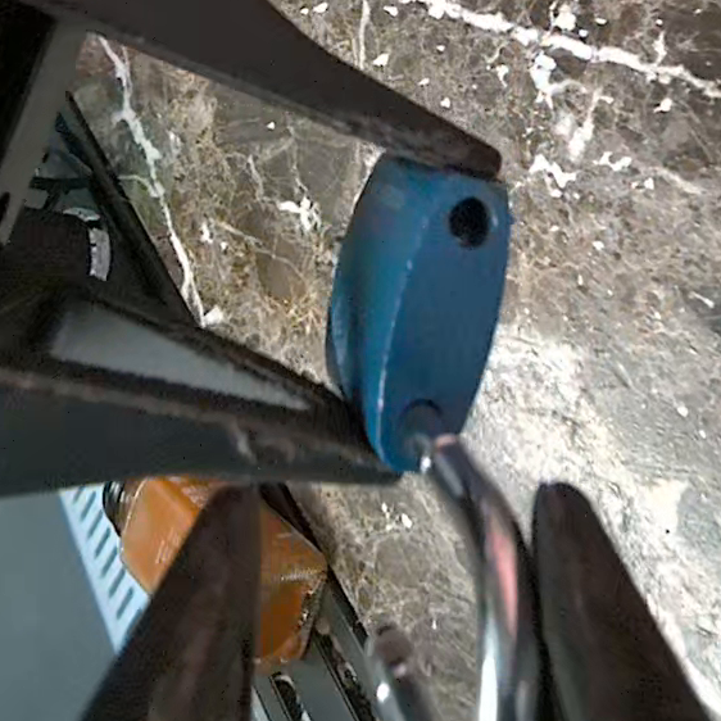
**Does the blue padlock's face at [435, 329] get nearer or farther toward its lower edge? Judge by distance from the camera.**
farther

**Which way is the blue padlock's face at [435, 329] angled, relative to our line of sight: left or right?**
right

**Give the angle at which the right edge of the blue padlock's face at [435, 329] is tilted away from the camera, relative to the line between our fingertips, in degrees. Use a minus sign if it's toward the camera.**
18

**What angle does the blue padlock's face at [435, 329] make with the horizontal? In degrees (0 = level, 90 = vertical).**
61°

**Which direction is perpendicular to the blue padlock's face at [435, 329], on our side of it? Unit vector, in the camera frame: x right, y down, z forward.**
[0.29, 0.28, -0.92]

